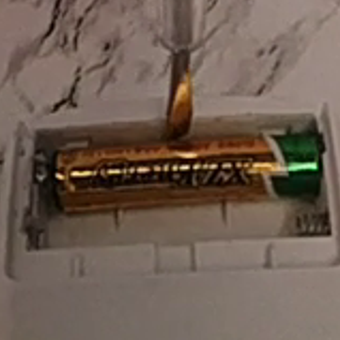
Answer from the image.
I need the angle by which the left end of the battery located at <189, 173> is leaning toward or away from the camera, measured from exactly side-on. 0°
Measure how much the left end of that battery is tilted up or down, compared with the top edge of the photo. Down by 4°
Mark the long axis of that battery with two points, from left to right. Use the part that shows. <53, 184> and <324, 166>
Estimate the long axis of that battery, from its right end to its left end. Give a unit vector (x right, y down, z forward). [-1.00, 0.07, 0.03]
